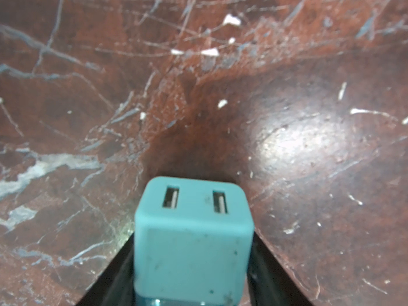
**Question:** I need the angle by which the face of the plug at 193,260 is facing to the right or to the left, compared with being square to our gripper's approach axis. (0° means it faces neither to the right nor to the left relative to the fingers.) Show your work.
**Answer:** Normal (right, down, forward): [0.04, 0.33, -0.94]
Fingers: [-0.05, -0.54, 0.84]
Result: 1 degree left.

